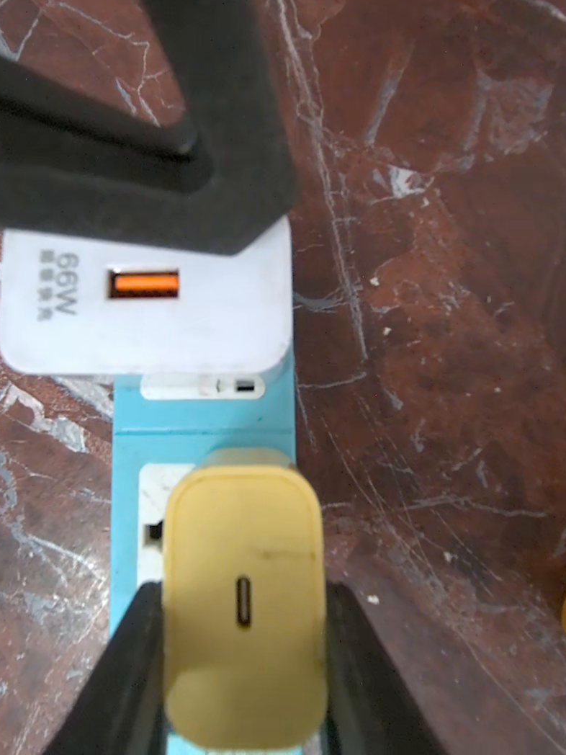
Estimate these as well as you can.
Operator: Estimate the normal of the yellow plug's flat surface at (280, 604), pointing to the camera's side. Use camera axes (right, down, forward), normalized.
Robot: [0.04, -0.08, -1.00]
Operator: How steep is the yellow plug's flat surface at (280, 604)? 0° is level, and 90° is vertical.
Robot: 5 deg
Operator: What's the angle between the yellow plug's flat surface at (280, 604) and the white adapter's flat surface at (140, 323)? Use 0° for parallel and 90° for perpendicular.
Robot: 3 deg
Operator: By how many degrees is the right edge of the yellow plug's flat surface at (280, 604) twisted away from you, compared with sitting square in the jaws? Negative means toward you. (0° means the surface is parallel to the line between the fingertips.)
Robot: -2
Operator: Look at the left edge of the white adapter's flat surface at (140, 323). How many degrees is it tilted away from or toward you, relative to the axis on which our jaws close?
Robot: away by 3 deg
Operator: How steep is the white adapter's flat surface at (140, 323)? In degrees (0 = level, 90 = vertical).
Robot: 3 deg
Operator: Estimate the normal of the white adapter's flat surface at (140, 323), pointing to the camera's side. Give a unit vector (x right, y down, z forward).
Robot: [0.03, -0.03, -1.00]
